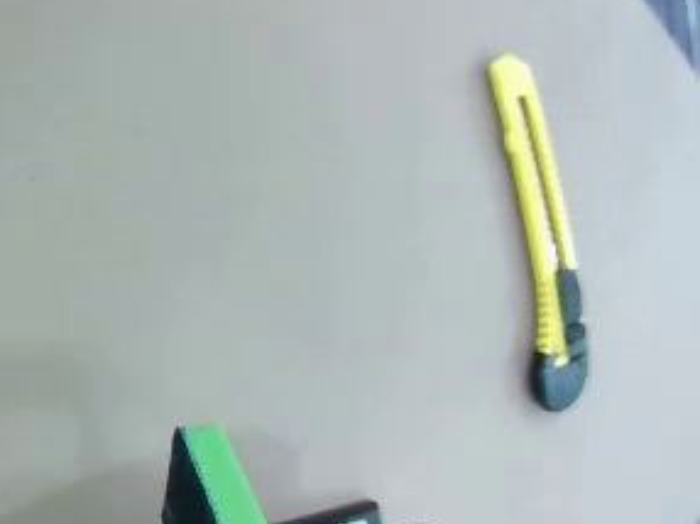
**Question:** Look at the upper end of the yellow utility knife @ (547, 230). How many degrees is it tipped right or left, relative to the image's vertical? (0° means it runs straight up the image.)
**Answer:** 10 degrees left

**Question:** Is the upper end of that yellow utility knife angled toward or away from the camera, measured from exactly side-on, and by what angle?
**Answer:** 1 degree away from the camera

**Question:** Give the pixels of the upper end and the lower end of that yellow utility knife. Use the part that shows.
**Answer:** (507, 55) and (571, 408)

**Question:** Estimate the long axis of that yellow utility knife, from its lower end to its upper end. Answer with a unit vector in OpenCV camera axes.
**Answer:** (-0.18, -0.98, 0.03)

